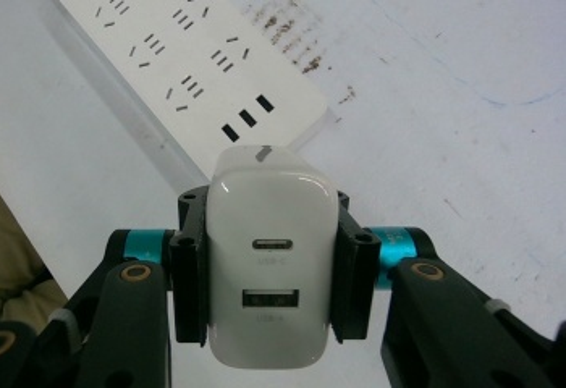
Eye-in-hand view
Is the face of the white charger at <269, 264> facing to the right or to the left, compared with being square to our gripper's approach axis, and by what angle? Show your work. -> Normal (right, down, forward): [0.14, 0.21, -0.97]
Fingers: [-0.16, -0.31, 0.94]
Result: Left by 2 deg.
